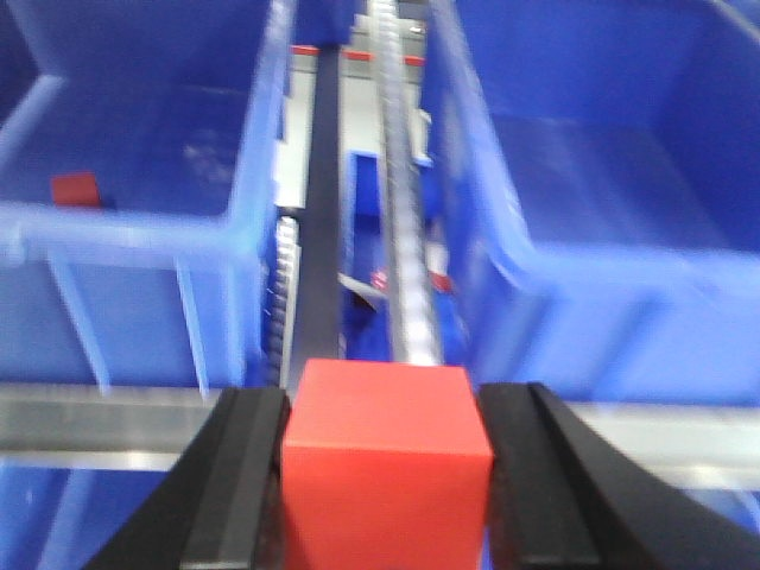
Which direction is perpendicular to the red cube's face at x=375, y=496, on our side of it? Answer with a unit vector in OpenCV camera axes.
x=0.03, y=0.42, z=-0.91
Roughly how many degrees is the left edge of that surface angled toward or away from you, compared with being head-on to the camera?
toward me by 2 degrees
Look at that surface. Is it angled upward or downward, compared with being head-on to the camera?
downward
